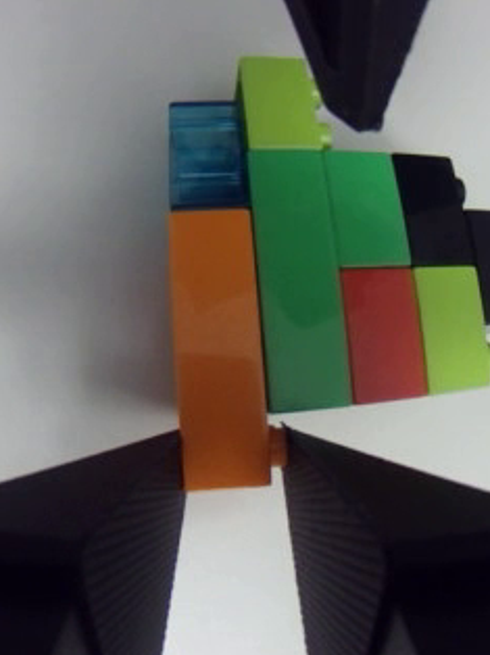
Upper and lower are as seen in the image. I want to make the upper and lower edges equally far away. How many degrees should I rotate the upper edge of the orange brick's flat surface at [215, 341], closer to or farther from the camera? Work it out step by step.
Normal (right, down, forward): (0.03, -0.15, -0.99)
Result: turn it closer to the camera by 7 degrees
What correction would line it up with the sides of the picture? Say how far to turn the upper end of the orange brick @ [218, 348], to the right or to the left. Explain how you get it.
Ends: upper [206, 209]; lower [231, 488]
Result: turn it right by 5 degrees
